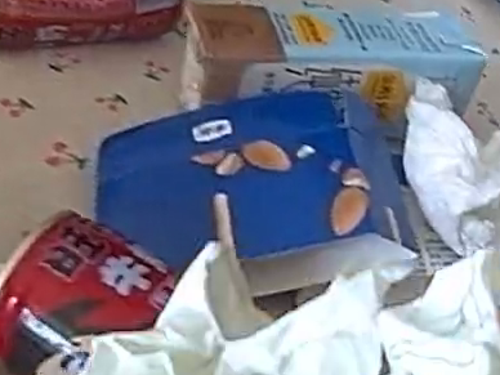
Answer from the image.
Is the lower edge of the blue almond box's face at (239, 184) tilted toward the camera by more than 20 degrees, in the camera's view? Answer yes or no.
Yes.
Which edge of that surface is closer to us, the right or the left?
The right edge.
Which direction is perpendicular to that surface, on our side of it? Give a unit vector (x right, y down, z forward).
x=-0.21, y=-0.62, z=-0.76
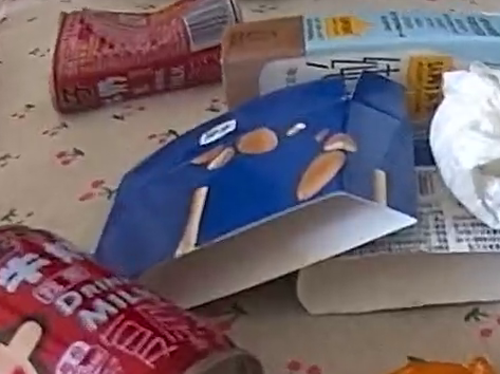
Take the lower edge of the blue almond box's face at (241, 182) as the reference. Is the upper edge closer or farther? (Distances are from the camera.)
Farther.
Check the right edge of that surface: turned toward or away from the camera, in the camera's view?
Toward.
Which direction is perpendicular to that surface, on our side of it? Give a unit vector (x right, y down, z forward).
x=-0.50, y=-0.70, z=-0.51
